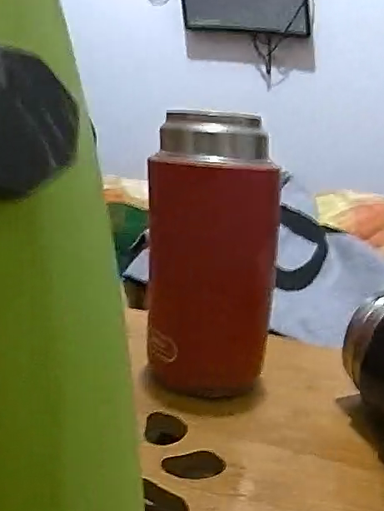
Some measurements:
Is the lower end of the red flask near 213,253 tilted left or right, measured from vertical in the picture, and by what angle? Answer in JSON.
{"direction": "left", "degrees": 2}

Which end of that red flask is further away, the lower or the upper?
Lower.

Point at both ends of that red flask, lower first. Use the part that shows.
203,396 and 211,111

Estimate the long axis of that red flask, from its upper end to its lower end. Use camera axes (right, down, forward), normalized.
[-0.04, 0.97, 0.22]

